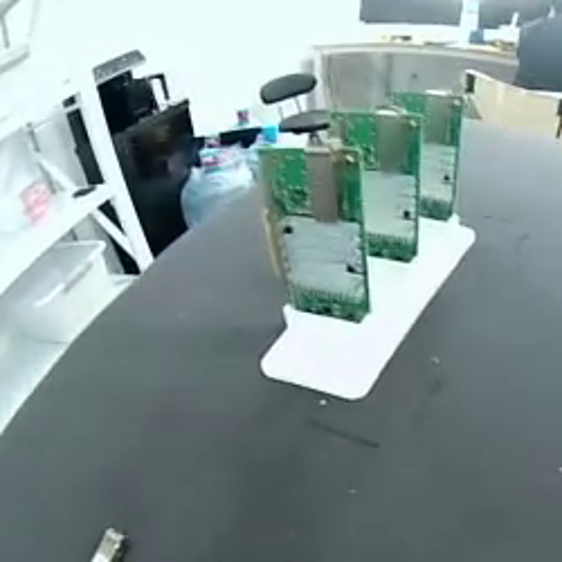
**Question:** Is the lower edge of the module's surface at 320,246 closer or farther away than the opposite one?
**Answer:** farther away

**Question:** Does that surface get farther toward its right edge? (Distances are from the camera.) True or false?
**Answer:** false

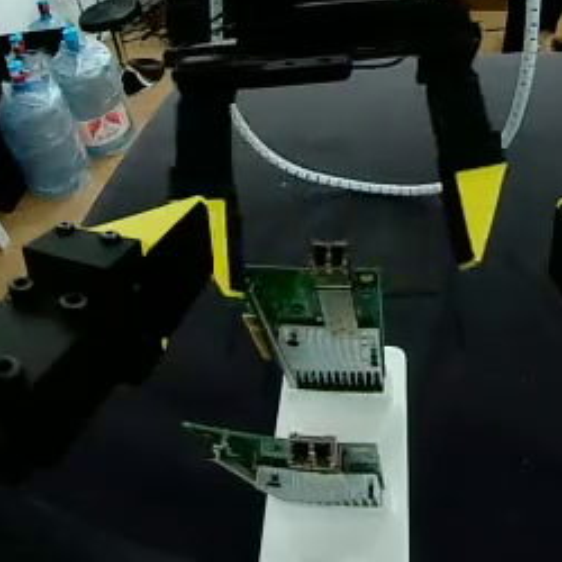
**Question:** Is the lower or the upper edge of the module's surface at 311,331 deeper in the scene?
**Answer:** lower

